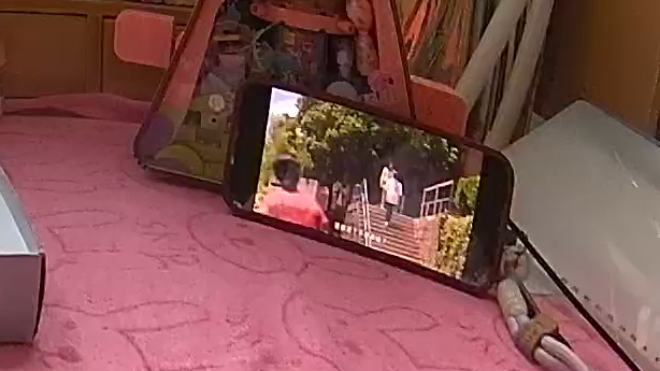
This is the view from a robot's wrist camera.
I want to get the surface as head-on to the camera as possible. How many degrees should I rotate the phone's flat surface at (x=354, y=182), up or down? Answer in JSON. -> {"turn": "down", "degrees": 6}
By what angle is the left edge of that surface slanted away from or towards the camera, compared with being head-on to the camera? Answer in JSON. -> {"direction": "towards", "degrees": 2}
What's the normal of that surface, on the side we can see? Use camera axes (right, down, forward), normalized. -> x=0.01, y=-0.10, z=-0.99
